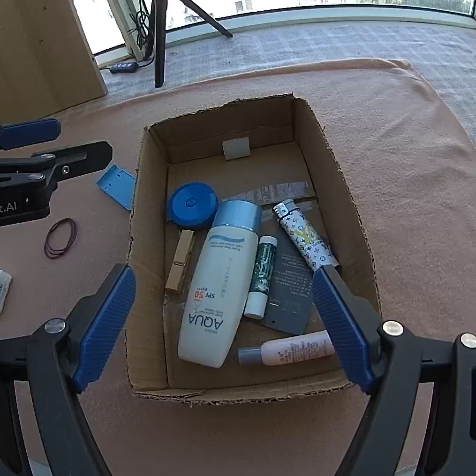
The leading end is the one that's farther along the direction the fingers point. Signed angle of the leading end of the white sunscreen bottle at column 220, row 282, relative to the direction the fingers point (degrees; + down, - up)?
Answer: -40
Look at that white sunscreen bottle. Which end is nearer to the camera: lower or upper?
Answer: the lower end
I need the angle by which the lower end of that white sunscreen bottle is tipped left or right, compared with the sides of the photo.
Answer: 14° left
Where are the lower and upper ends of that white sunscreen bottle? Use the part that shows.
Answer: column 199, row 364 and column 239, row 199
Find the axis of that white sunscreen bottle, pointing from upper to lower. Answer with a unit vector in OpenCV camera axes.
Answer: x=-0.19, y=0.88, z=-0.43
